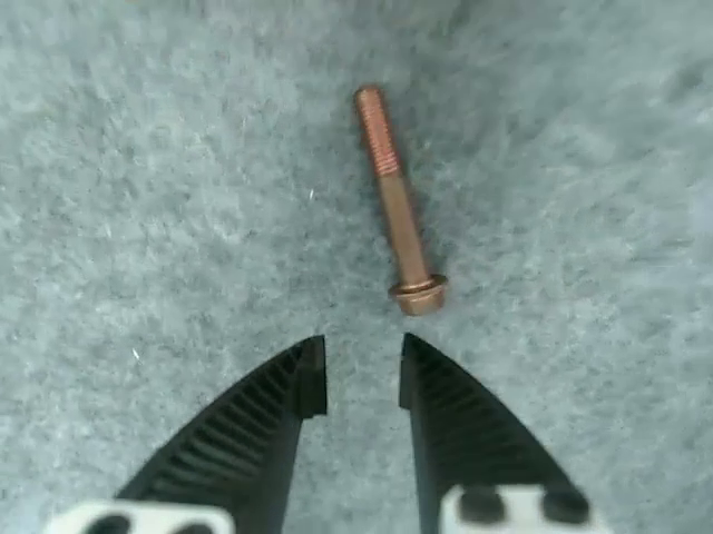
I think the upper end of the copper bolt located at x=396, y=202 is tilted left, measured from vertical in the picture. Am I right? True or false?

True

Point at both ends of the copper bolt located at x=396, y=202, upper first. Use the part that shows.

x=365, y=85 and x=425, y=314

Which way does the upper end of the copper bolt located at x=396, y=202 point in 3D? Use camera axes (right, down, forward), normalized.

x=-0.27, y=-0.95, z=-0.16

